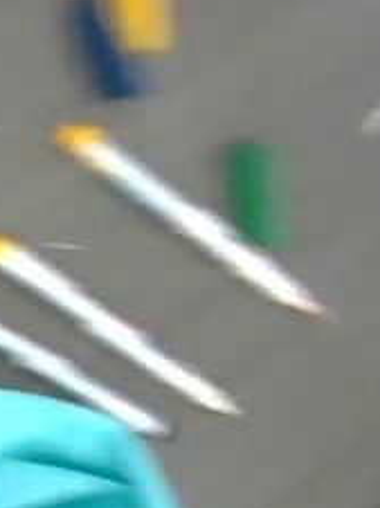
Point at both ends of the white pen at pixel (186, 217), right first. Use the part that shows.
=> (322, 318) and (60, 125)
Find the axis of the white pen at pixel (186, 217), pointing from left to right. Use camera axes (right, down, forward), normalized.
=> (0.63, 0.52, 0.58)
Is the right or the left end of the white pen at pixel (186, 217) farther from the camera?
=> The right end
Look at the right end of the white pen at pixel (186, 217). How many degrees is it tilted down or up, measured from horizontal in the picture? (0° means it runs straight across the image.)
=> 36 degrees down
